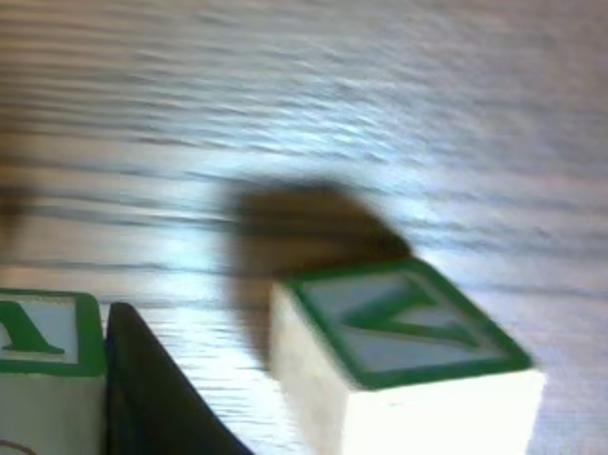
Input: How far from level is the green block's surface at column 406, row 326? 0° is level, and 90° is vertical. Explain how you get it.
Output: Normal (right, down, forward): [0.10, -0.79, -0.61]
Up: [0.42, 0.54, -0.73]
Result: 86°
